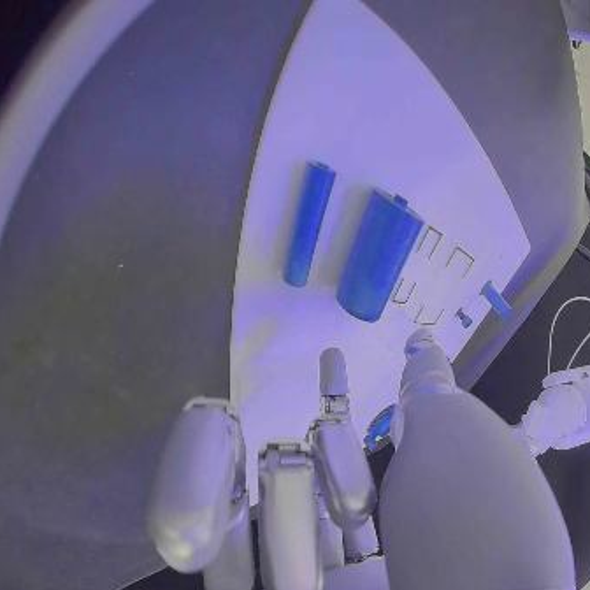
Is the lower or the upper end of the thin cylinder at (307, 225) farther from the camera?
The lower end
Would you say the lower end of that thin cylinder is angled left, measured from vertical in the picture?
Yes
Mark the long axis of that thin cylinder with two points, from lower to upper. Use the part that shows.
(292, 285) and (325, 165)
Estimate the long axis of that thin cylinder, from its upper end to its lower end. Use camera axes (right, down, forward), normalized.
[-0.23, 0.85, 0.47]
